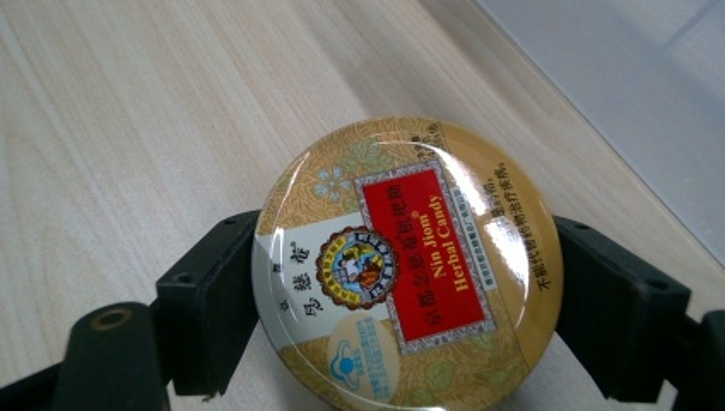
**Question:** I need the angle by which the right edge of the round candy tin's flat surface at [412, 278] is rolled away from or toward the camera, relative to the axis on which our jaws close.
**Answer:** 0 deg

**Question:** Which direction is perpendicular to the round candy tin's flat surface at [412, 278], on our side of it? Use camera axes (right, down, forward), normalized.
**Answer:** x=0.00, y=-0.28, z=-0.96

